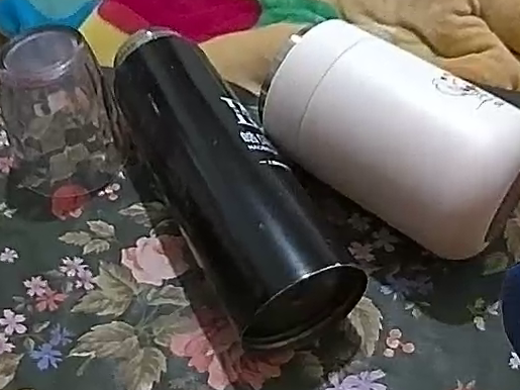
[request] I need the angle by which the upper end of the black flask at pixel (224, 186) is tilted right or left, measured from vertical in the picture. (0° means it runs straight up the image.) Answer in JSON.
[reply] {"direction": "left", "degrees": 30}
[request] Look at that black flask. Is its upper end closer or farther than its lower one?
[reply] Farther
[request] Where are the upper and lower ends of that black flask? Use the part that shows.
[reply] (137, 33) and (313, 337)
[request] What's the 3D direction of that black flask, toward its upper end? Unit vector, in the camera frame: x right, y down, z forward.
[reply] (-0.43, -0.69, 0.59)
